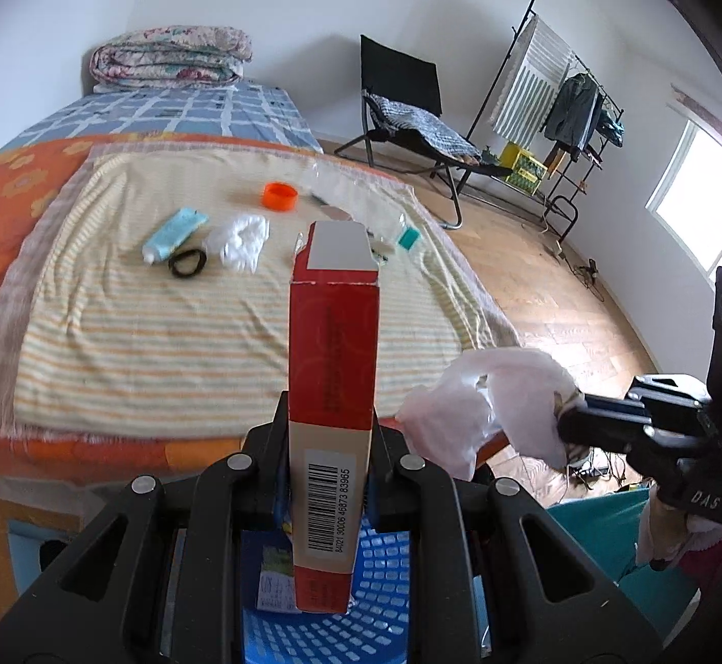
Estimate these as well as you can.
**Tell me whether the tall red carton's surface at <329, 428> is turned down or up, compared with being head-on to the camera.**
Down

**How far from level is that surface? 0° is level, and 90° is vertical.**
55°

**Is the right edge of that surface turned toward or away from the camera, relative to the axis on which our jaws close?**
Toward

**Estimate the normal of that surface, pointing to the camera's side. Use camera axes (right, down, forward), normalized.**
x=-0.04, y=0.18, z=-0.98

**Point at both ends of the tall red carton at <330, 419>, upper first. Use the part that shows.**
<336, 221> and <321, 612>

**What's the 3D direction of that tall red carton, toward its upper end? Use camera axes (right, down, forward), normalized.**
x=0.04, y=-0.99, z=-0.15

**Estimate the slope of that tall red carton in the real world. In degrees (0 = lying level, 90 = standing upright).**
45°

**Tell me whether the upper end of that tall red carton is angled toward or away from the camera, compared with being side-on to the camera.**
Toward

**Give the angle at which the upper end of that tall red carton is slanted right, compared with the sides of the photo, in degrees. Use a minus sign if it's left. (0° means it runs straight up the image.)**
2

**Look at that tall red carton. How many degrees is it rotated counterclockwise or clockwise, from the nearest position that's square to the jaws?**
1° clockwise

